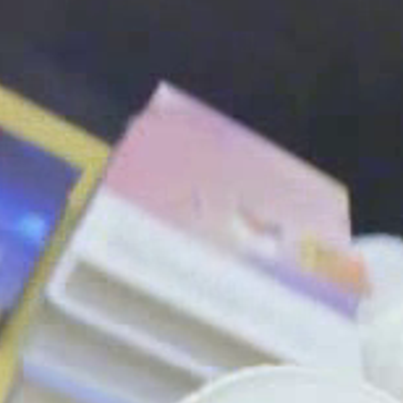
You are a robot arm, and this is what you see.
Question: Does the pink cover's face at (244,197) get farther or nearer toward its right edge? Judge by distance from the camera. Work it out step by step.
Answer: Normal (right, down, forward): [0.51, -0.74, -0.44]
Result: Farther

